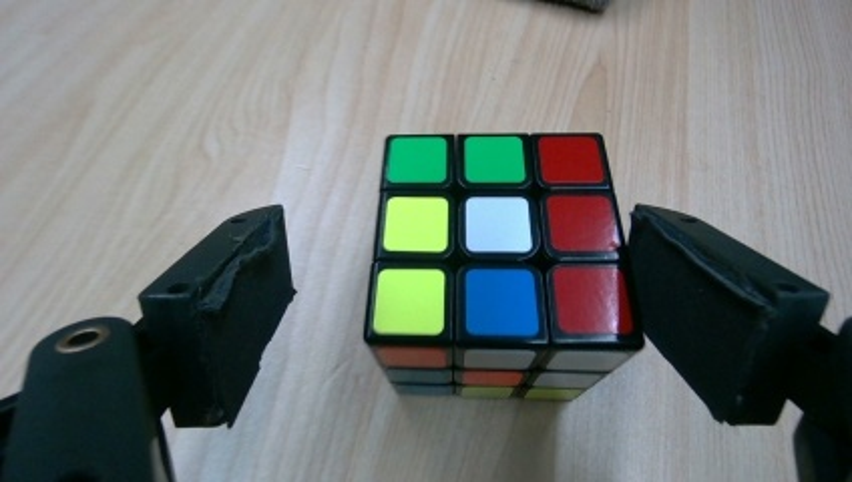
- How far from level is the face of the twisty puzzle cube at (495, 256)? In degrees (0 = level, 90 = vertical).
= 2°
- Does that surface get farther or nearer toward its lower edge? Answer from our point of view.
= Nearer
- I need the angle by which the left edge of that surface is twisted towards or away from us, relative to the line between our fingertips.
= Away by 2°
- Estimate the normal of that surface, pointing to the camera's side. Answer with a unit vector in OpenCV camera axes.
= (-0.03, -0.48, -0.88)
